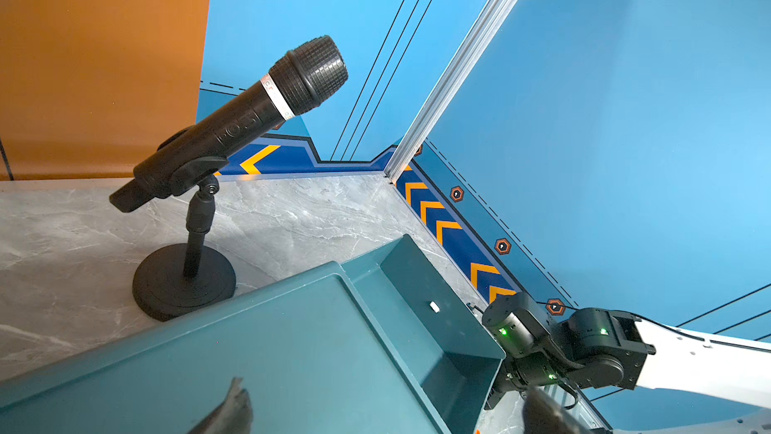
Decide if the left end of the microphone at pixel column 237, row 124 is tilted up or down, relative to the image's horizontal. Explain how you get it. Ends: left column 118, row 208; right column 339, row 52
Result: down
